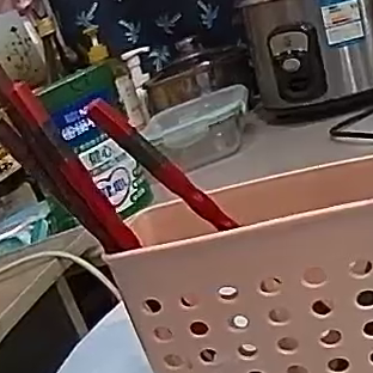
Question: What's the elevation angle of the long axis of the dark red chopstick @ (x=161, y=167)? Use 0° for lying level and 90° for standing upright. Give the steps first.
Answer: Ends: right (x=232, y=231); left (x=91, y=102)
Axis, left to right (right, down, forward): x=0.71, y=0.64, z=0.31
Up: x=-0.34, y=-0.91, z=-0.25
Result: 63 degrees

